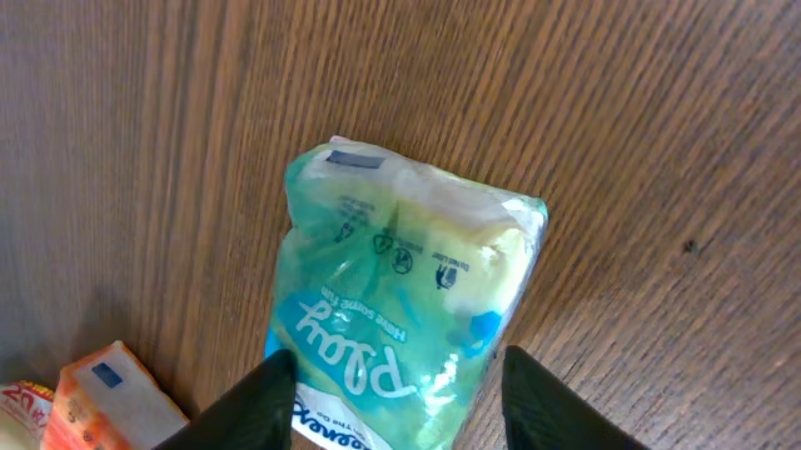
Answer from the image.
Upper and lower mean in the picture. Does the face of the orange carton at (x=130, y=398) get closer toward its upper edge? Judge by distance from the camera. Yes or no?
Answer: no
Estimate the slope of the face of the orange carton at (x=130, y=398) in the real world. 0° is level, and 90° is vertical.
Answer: 86 deg
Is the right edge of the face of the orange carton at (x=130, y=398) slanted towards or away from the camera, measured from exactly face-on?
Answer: away from the camera
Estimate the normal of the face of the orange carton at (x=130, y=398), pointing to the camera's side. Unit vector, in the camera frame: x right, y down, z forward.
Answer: [0.57, -0.71, -0.41]
